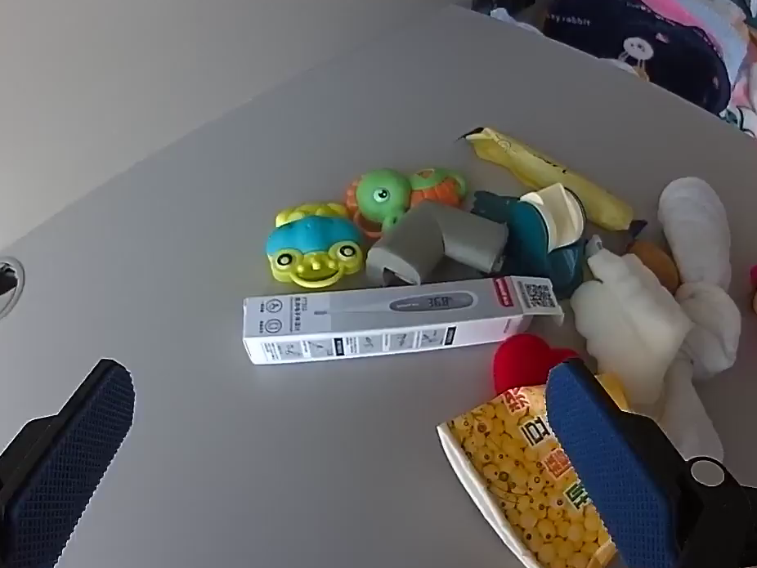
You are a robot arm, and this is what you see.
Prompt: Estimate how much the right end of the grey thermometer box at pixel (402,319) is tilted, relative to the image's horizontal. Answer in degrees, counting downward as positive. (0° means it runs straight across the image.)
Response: -5

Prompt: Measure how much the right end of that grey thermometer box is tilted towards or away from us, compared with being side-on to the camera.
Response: 7° away from us

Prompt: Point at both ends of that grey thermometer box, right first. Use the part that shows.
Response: (561,301) and (242,331)

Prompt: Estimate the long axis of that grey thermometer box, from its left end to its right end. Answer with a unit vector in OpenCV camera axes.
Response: (0.99, -0.08, 0.07)

